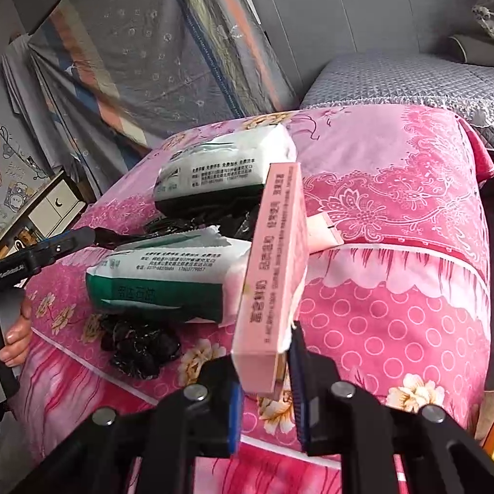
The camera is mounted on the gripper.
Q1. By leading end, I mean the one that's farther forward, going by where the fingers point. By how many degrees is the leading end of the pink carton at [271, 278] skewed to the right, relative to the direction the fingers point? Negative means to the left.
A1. 10

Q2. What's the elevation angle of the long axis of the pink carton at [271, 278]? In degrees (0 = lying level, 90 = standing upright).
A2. 2°.

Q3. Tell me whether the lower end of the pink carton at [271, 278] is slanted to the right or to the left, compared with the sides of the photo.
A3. To the left.

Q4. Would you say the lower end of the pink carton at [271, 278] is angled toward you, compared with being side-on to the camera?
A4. Yes.

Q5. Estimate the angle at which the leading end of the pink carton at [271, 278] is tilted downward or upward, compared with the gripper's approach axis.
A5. 35° upward.

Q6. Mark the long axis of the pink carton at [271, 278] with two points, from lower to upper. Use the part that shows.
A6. [253, 393] and [289, 161]

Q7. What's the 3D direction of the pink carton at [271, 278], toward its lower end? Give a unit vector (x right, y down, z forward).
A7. x=-0.18, y=0.73, z=-0.66

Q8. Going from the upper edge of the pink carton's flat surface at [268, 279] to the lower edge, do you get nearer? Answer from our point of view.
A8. Yes.

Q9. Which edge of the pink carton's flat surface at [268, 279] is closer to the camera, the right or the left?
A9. The right edge.

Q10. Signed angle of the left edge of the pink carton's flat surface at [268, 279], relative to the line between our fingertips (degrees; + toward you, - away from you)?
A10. -9

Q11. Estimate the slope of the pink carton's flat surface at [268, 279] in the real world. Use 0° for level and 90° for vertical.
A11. 11°.

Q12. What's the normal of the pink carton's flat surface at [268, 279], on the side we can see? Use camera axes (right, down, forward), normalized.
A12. x=-0.20, y=-0.68, z=-0.71

